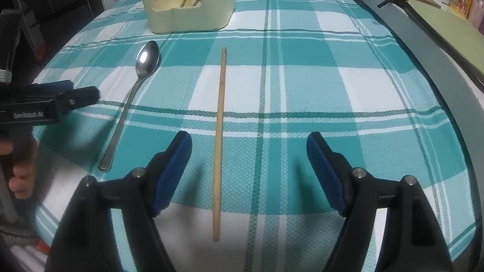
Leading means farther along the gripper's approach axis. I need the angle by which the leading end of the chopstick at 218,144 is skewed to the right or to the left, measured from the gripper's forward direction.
to the left by 3 deg
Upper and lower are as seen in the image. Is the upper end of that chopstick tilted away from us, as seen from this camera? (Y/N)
Y
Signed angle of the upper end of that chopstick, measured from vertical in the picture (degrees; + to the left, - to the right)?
-3
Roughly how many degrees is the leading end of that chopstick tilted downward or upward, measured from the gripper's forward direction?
upward by 27 deg
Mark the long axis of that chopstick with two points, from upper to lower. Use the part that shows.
225,47 and 216,240
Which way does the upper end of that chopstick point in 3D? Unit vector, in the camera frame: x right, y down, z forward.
(-0.03, -0.85, 0.52)
